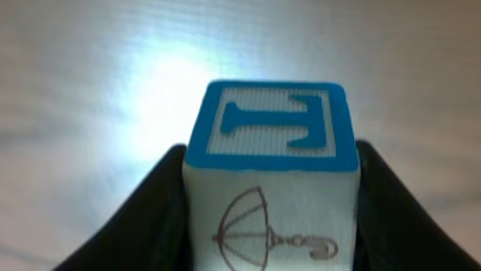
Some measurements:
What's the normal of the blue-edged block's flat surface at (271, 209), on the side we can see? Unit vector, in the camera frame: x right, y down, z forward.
[-0.06, 0.51, -0.86]
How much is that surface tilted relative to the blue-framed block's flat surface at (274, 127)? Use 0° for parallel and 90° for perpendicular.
81°.
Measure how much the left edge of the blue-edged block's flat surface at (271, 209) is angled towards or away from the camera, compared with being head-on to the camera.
0°.
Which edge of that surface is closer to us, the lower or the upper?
The upper edge.
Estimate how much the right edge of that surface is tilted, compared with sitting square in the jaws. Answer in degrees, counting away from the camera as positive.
0
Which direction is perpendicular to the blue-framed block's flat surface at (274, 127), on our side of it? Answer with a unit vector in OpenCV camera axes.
[-0.03, -0.77, -0.64]
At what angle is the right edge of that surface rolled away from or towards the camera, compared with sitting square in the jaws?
0°.
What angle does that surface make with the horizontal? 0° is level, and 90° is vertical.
79°.
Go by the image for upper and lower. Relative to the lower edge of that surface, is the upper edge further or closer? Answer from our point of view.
Further.
